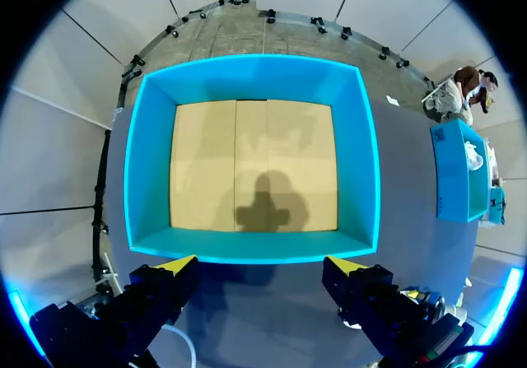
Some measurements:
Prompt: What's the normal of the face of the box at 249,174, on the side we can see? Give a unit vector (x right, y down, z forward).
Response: x=0.02, y=-0.05, z=-1.00

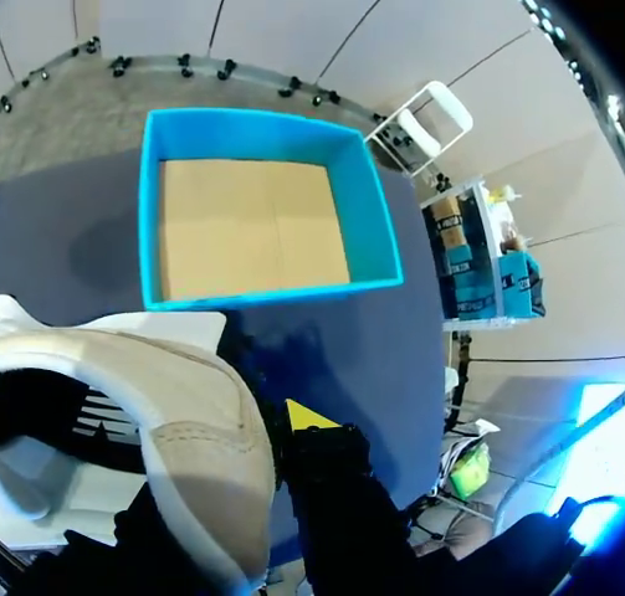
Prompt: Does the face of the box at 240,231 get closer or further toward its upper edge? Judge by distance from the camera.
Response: Further

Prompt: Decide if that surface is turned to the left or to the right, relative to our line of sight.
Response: To the right

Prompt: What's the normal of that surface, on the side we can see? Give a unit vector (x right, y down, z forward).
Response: x=0.47, y=-0.11, z=-0.88

